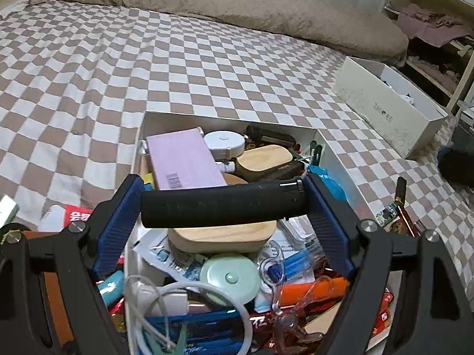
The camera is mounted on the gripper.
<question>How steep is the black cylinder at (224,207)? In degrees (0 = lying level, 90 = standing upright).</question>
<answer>21°</answer>
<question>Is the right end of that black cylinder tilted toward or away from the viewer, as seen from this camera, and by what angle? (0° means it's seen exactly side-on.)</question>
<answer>4° toward the viewer</answer>
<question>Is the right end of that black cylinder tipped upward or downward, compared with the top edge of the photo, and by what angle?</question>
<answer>5° upward</answer>
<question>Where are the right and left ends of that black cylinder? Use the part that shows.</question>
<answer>(307,195) and (140,211)</answer>
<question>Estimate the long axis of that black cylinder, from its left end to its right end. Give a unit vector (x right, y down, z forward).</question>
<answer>x=0.99, y=-0.11, z=0.01</answer>
